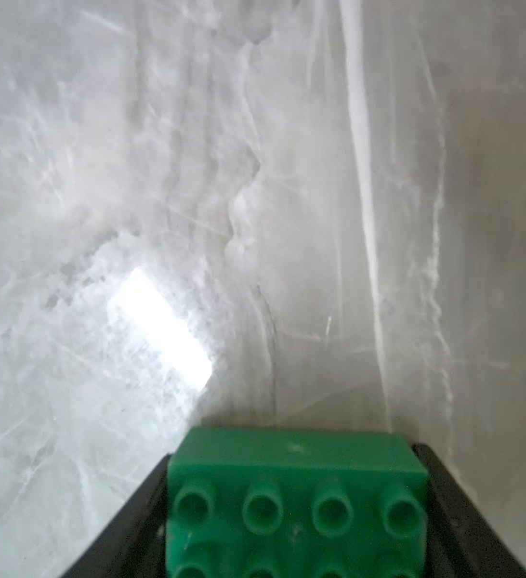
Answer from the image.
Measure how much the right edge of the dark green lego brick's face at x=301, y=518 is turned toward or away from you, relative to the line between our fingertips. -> 1 degree toward me
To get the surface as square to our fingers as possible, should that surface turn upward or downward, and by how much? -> Turn it 29 degrees downward
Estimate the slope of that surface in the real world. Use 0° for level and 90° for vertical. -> 11 degrees
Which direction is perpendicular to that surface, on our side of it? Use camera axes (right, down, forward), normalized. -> (-0.07, -0.05, -1.00)
